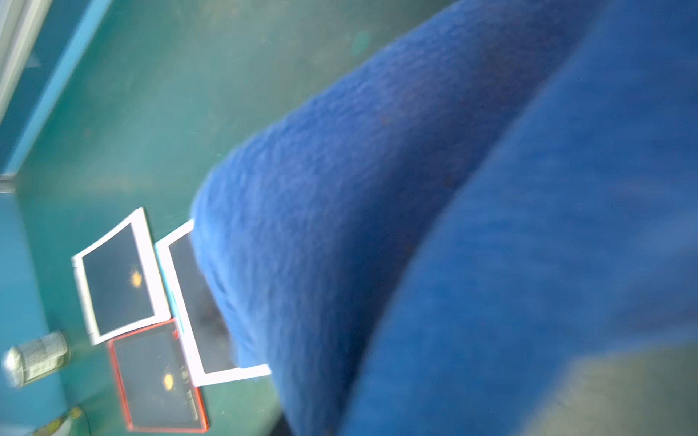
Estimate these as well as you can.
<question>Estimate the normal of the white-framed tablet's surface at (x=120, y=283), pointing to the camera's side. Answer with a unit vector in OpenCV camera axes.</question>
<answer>x=-0.42, y=0.10, z=-0.90</answer>
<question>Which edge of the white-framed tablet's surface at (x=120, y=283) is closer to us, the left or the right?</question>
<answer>Right.</answer>
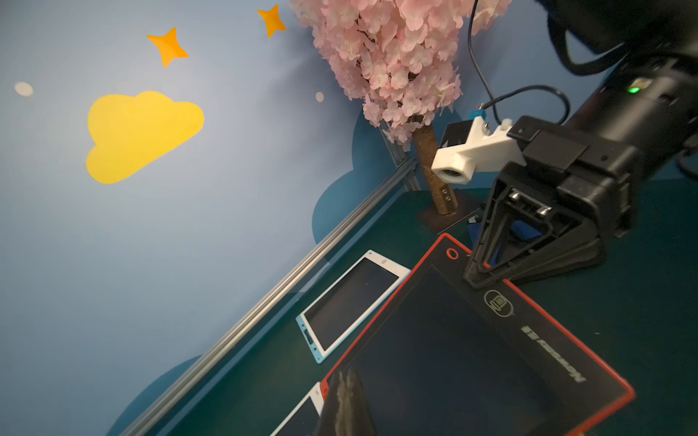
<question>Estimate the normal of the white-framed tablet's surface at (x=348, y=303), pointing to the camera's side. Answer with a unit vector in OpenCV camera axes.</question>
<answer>x=-0.50, y=-0.76, z=-0.41</answer>
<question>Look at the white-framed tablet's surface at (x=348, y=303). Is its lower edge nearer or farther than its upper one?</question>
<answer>Nearer.</answer>
